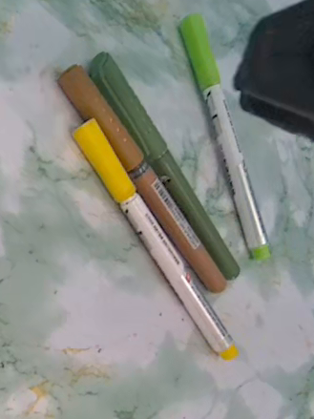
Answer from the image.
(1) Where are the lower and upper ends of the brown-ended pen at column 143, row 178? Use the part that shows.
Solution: column 220, row 292 and column 69, row 67
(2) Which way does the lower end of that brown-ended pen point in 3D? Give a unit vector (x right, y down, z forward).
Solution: x=0.52, y=0.76, z=0.39
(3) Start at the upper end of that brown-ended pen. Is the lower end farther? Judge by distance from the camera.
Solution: Yep
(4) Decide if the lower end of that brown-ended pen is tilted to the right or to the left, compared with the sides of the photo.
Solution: Right
